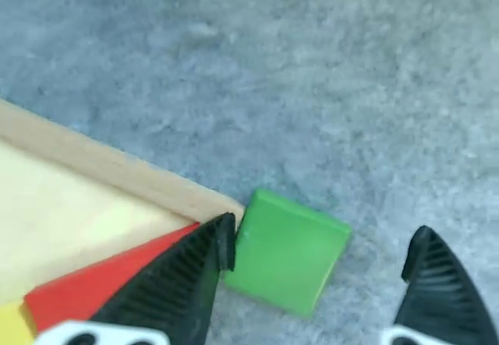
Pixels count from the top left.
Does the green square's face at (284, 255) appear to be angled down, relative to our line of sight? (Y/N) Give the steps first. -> Normal (right, down, forward): x=-0.06, y=0.16, z=-0.99
Result: Y
